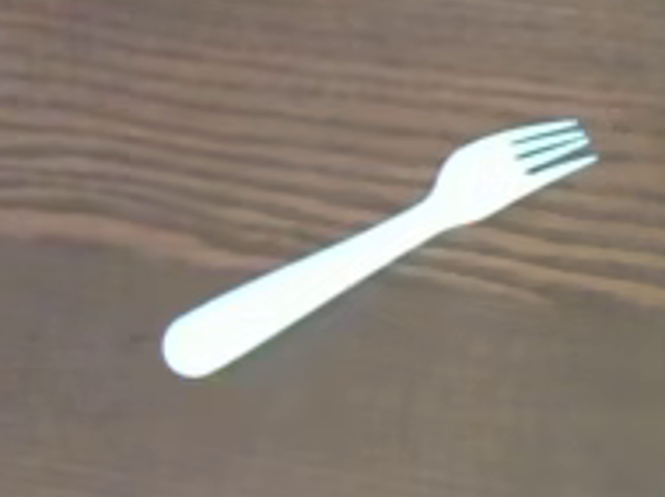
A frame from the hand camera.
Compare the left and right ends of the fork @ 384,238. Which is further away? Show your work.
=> Ends: left 166,362; right 580,127
Axis, right to left (right, down, forward): (-0.79, 0.54, 0.29)
Result: Left
